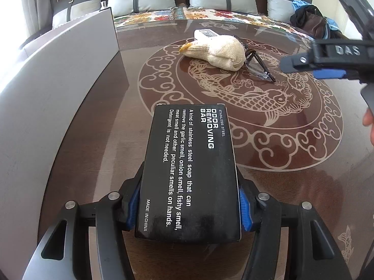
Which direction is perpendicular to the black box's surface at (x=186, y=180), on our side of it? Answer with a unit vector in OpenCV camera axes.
[-0.01, -0.56, -0.83]

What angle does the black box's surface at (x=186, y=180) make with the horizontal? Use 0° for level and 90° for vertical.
1°.

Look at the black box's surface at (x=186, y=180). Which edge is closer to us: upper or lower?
Lower.

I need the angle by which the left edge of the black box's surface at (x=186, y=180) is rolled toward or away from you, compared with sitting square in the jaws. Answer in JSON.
{"direction": "away", "degrees": 1}

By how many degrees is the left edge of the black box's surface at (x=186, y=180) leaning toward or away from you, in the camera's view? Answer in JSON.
{"direction": "none", "degrees": 0}

